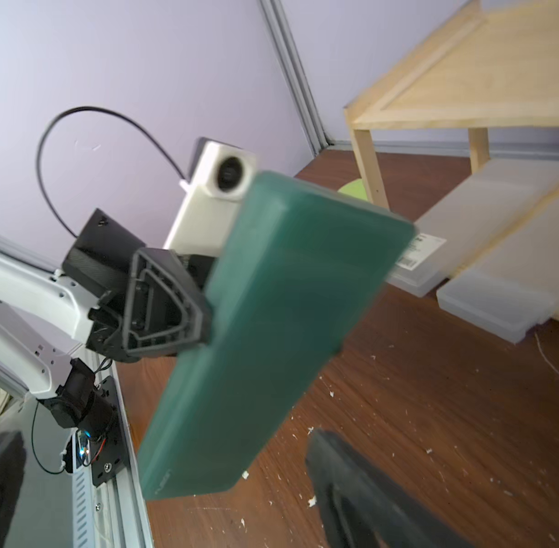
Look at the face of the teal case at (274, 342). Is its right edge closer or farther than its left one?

farther

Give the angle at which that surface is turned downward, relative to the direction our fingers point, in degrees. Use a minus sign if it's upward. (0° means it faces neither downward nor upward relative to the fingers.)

5

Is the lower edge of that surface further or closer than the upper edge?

further

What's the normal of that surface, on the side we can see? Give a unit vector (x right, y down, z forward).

x=0.43, y=0.52, z=-0.74

